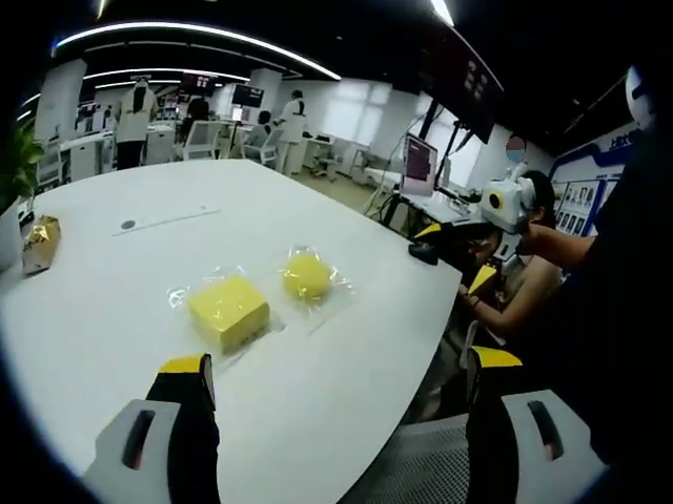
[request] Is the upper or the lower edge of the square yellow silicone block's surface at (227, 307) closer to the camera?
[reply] lower
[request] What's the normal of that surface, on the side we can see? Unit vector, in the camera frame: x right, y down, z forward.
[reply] x=0.29, y=-0.83, z=-0.47
